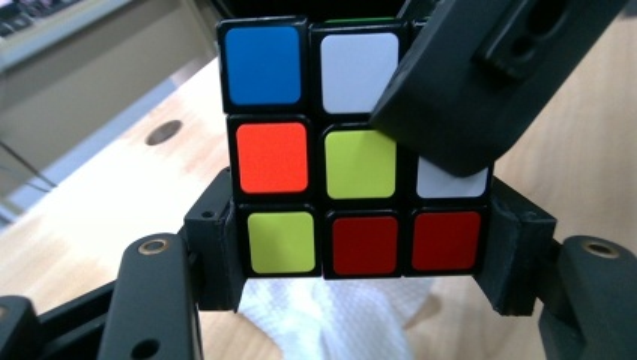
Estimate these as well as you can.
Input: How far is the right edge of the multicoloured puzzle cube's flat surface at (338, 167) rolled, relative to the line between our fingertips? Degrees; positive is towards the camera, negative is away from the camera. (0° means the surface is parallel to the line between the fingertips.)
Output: 2
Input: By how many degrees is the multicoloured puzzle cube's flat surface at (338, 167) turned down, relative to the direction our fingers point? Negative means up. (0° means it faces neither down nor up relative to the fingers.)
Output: -2
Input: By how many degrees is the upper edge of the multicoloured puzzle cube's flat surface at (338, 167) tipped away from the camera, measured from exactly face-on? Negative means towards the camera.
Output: -13
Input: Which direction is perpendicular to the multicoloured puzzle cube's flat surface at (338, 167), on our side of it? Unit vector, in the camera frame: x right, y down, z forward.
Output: (-0.03, 0.26, -0.96)
